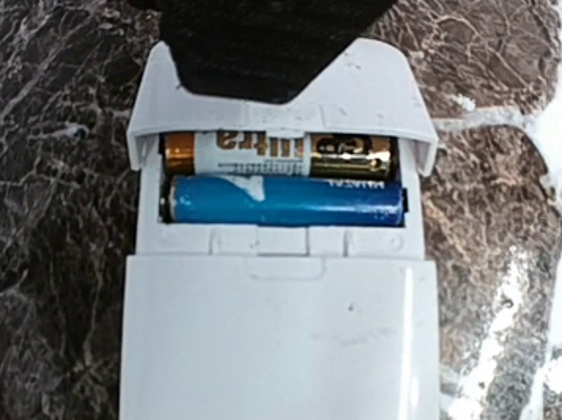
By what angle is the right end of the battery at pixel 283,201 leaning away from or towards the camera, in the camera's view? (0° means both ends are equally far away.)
Away from the camera by 3 degrees

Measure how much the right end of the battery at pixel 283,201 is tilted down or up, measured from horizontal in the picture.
Down by 1 degree

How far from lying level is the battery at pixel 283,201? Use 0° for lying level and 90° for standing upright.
0 degrees

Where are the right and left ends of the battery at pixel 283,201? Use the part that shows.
404,205 and 162,199

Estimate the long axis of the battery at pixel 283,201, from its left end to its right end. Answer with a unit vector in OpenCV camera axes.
x=1.00, y=0.02, z=0.04

